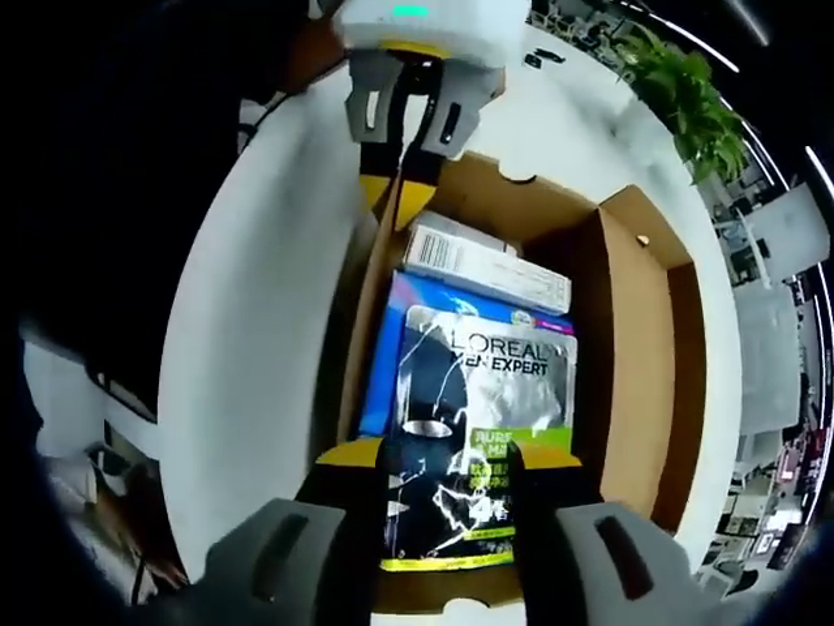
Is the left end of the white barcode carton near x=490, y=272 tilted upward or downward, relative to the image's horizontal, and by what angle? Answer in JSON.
{"direction": "up", "degrees": 18}
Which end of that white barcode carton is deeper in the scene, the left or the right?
The right end.
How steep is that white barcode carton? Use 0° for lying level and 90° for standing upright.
0 deg.
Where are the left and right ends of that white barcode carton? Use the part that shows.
x=408, y=247 and x=571, y=301
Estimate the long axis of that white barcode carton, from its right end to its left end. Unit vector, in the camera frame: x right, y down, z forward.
(-0.96, -0.26, -0.09)
